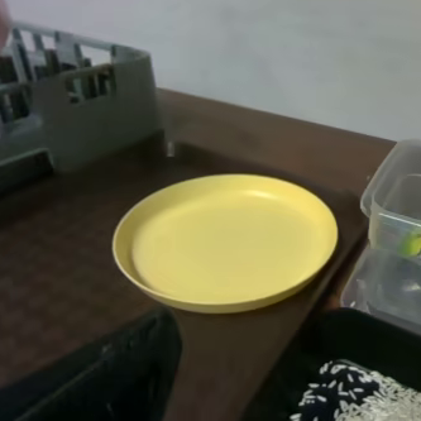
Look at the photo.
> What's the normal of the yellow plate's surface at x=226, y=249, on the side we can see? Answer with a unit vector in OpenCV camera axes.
(-0.08, -0.82, -0.56)
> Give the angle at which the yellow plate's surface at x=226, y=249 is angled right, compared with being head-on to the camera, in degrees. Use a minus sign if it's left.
-7
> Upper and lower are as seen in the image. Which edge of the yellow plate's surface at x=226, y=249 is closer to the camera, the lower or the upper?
The lower edge.
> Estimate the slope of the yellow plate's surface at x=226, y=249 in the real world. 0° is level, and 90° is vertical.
1 degree.
